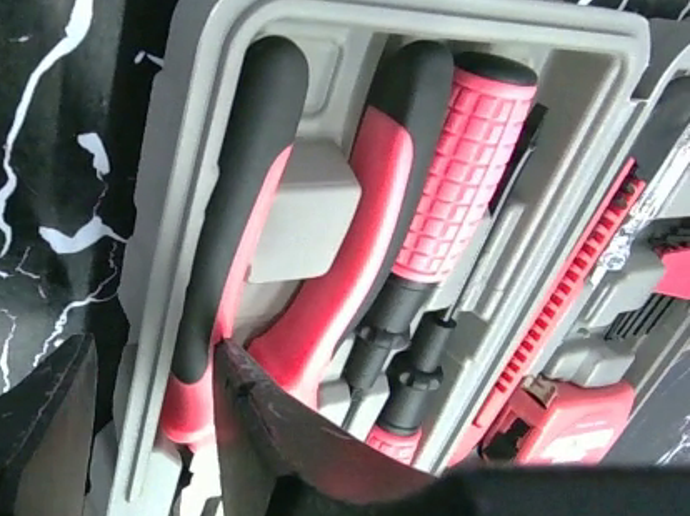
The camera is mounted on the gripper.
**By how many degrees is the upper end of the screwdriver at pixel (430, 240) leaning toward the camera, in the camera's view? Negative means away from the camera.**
27

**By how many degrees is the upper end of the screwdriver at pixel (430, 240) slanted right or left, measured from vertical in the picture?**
right by 27°

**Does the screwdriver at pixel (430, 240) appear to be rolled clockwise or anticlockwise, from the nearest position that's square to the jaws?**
clockwise

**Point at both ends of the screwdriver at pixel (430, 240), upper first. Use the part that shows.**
(519, 62) and (349, 400)

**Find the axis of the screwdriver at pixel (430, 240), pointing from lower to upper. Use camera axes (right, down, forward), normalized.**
(0.33, -0.81, -0.49)

